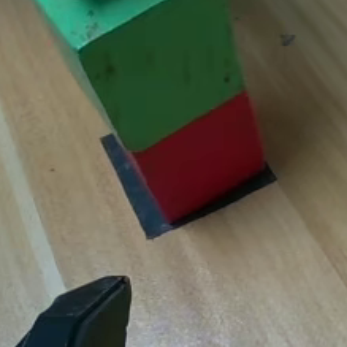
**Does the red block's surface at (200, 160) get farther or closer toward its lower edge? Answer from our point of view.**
Farther.

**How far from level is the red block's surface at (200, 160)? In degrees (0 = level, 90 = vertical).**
89 degrees.

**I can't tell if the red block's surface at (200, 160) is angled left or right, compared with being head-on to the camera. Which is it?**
Right.

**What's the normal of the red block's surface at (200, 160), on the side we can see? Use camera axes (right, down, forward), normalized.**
(0.41, 0.62, -0.67)

